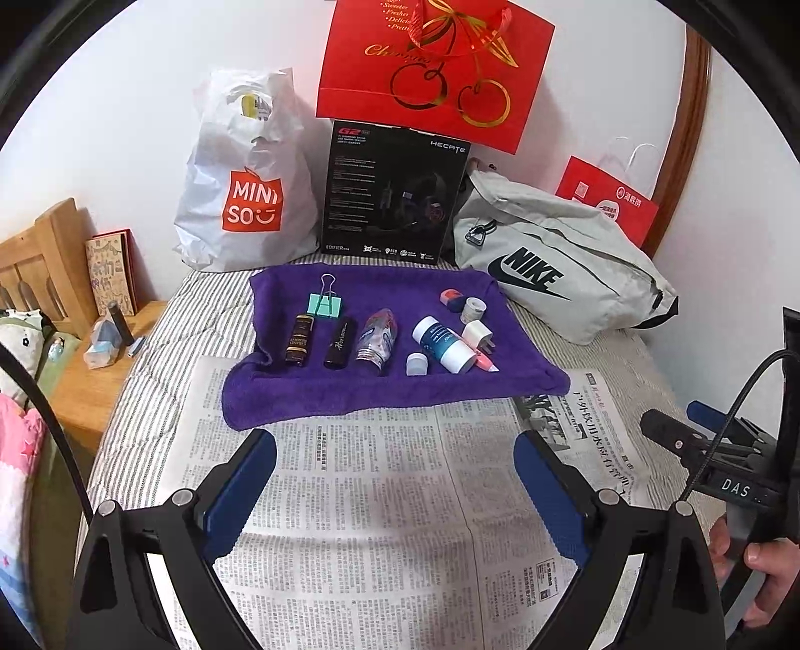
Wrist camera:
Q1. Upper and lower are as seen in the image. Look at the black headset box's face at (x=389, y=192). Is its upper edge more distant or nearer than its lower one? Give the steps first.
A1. Normal (right, down, forward): (0.09, 0.68, -0.73)
Result: Nearer.

